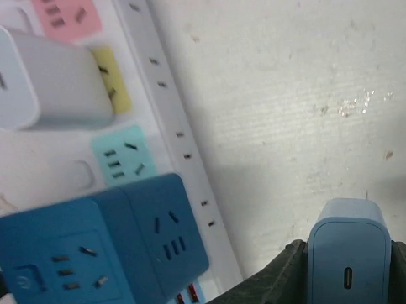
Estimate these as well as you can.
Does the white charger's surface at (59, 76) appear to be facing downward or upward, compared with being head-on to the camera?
Upward
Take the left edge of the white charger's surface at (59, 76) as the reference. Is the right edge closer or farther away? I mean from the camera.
Farther away
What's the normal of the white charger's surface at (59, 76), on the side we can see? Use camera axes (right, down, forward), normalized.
(0.79, -0.26, -0.56)
